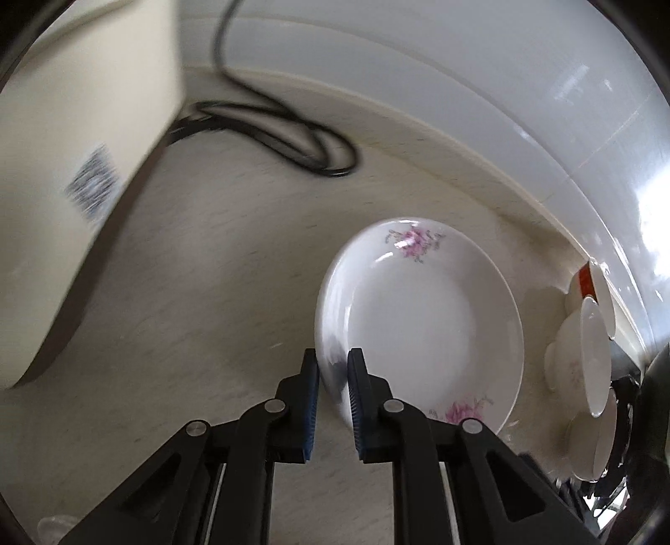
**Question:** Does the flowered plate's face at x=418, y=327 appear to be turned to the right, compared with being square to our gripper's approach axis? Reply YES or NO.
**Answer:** YES

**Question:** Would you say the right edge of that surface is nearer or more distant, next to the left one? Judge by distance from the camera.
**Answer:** more distant

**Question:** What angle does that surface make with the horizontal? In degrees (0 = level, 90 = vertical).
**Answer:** 4 degrees

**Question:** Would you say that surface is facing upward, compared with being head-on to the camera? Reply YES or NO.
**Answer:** YES

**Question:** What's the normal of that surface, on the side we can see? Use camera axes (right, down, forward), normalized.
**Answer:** (0.25, -0.33, -0.91)

